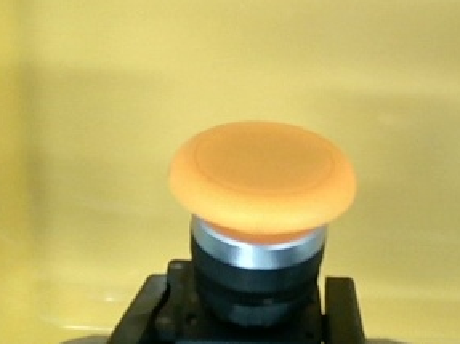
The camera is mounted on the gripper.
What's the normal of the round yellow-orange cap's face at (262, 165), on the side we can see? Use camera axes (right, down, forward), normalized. (0.01, -0.81, -0.58)
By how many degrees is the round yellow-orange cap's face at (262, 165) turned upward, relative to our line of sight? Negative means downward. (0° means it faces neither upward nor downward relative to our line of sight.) 55
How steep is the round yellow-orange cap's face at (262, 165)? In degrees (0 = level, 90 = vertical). 80 degrees
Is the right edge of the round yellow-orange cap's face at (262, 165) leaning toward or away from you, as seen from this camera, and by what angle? Away from me by 4 degrees
